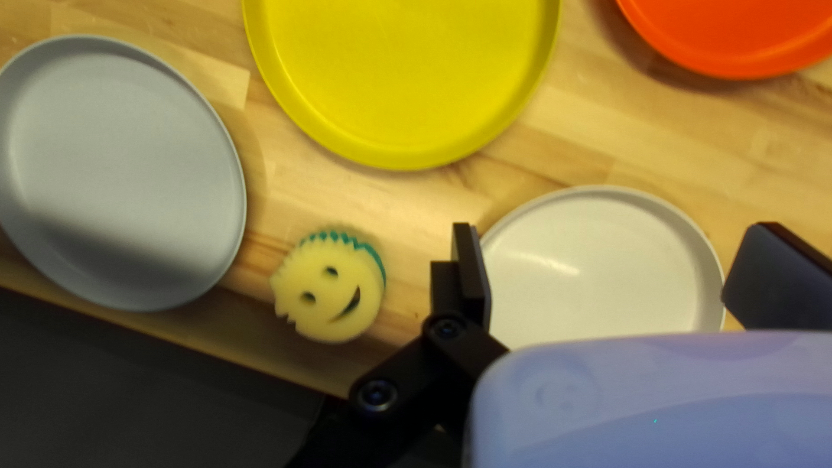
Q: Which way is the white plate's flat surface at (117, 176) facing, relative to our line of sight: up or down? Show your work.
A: Normal (right, down, forward): (-0.05, 0.28, -0.96)
Result: down
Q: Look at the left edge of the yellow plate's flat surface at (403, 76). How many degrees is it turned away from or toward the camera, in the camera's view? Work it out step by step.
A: Normal (right, down, forward): (-0.07, 0.29, -0.95)
Result: away by 6°
